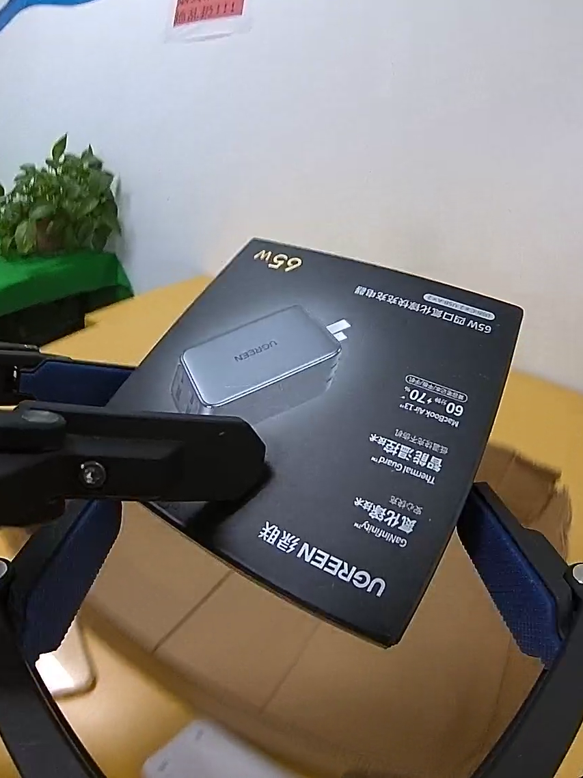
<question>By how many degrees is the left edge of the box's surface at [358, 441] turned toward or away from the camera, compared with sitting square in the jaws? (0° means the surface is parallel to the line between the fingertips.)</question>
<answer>5° away</answer>
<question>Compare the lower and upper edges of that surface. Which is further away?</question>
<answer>Upper</answer>
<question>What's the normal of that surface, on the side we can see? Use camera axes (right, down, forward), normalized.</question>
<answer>(-0.07, -0.54, -0.84)</answer>
